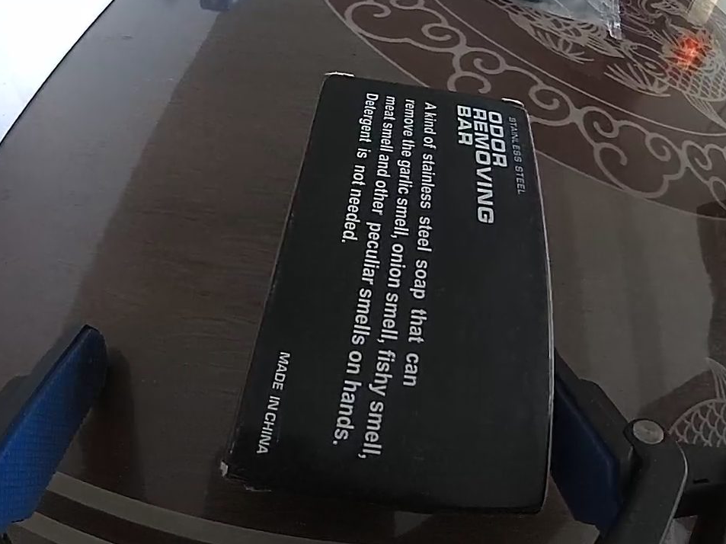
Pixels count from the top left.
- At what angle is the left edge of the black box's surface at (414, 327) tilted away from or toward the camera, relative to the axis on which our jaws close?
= Away by 1 degree.
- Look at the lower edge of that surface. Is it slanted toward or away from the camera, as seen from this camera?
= Toward.
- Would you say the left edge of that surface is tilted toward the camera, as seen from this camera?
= Yep.
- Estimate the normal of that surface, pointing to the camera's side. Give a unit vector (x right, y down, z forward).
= [0.11, -0.43, -0.90]
